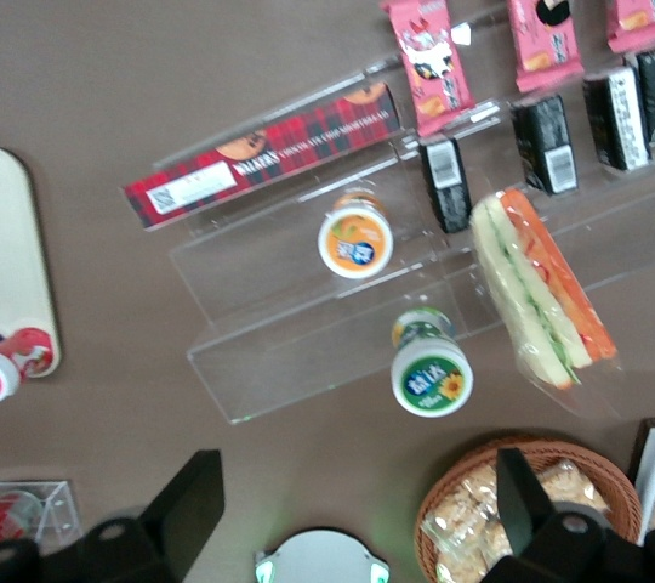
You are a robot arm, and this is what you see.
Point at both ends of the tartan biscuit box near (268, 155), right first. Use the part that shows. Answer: (394, 106) and (133, 208)
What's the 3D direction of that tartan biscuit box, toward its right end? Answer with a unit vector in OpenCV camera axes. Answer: x=0.92, y=-0.33, z=-0.23
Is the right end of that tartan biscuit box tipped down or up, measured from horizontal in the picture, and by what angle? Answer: 21° up
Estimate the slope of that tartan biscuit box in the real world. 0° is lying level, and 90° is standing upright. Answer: 0°
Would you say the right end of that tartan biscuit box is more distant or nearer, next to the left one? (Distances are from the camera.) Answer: nearer
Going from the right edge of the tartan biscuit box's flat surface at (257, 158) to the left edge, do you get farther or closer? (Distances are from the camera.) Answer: farther
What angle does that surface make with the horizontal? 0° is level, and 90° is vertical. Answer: 3°
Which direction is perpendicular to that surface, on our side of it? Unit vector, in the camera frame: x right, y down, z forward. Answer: x=-0.09, y=0.38, z=-0.92
